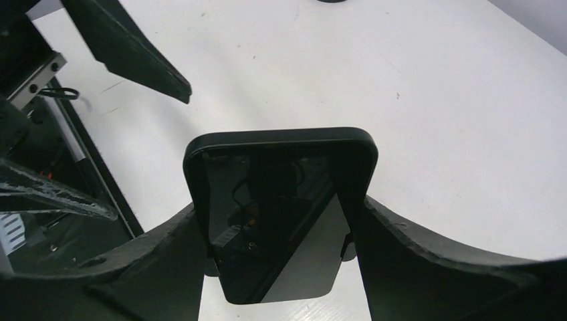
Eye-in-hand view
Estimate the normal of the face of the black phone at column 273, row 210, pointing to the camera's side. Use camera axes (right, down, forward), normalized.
(0.10, 0.60, -0.79)

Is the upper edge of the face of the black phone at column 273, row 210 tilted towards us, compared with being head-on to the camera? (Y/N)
Y

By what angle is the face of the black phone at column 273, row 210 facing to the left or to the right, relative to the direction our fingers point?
5° to the right

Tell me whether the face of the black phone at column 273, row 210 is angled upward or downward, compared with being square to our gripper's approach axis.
upward

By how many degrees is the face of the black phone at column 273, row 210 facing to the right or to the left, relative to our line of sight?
6° to the right

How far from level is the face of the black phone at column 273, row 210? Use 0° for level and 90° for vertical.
60°

